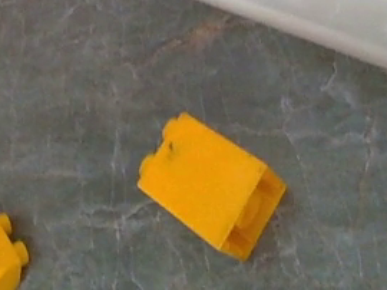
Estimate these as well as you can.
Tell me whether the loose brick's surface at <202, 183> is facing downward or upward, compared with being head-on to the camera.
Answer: Up
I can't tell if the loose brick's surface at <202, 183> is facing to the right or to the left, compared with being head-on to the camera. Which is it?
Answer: Left
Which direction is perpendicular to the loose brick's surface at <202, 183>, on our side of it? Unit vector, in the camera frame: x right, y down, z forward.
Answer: [-0.34, -0.27, -0.90]
